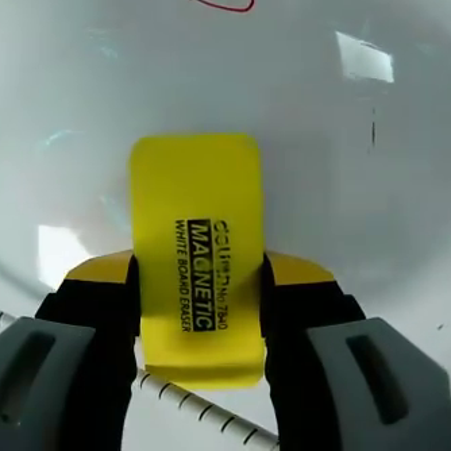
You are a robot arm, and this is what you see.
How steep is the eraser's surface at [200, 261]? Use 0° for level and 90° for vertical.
1 degree

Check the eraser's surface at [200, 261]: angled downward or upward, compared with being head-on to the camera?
Down

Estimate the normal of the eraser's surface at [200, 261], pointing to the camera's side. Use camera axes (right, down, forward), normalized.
[0.08, 0.10, -0.99]

